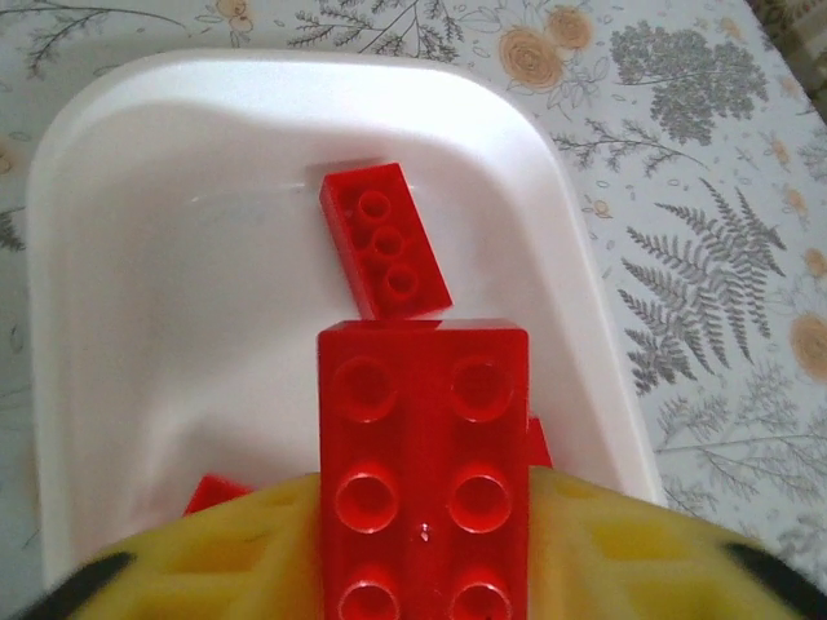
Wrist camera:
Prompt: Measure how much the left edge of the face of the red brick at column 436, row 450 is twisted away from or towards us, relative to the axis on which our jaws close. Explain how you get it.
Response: Normal (right, down, forward): [-0.02, 0.03, -1.00]
Line between the fingertips: [1.00, -0.02, -0.02]
Result: 0 degrees

